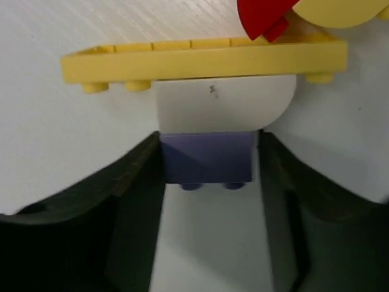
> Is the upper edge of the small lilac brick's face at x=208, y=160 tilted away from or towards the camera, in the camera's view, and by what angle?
Towards the camera by 25 deg.
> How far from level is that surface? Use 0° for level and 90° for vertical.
3 deg.
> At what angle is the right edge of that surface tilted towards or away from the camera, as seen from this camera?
Towards the camera by 5 deg.
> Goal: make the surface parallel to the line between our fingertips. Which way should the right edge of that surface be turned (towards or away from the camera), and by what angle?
Turn it away from the camera by 2 deg.
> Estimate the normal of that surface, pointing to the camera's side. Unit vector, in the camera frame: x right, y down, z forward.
(-0.11, 0.39, -0.91)
